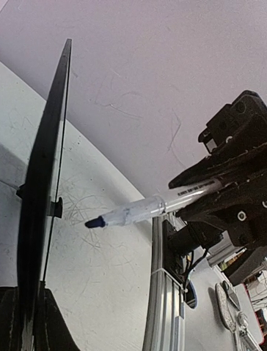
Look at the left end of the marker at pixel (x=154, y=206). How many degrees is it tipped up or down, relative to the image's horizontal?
down by 19°
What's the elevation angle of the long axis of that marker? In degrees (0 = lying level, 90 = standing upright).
32°
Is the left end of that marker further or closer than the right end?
closer
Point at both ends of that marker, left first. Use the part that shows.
(x=86, y=227) and (x=221, y=182)
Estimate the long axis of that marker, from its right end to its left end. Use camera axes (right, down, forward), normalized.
x=-0.80, y=0.18, z=-0.58
